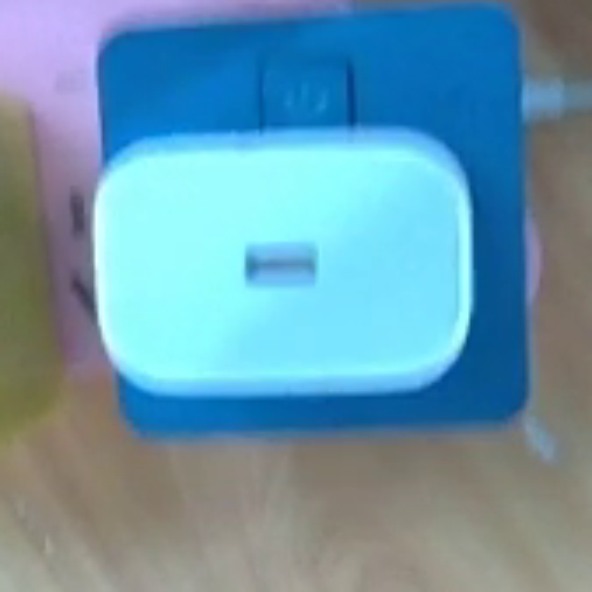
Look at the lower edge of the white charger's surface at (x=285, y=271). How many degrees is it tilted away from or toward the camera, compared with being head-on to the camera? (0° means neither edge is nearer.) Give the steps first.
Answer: Normal (right, down, forward): [-0.10, 0.06, -0.99]
Result: away by 3°
